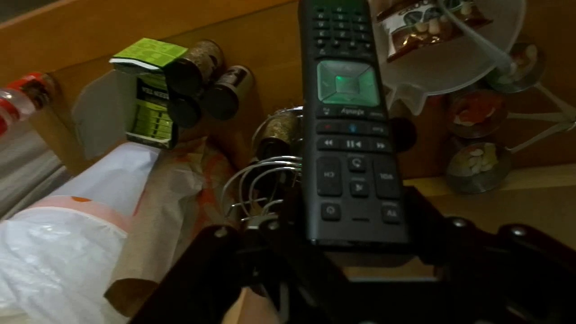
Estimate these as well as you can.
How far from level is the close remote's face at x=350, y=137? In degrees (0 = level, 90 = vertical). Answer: 70 degrees
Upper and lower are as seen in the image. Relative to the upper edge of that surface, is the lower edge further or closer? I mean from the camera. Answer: Closer
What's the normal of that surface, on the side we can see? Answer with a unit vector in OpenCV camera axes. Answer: x=0.06, y=-0.54, z=-0.84
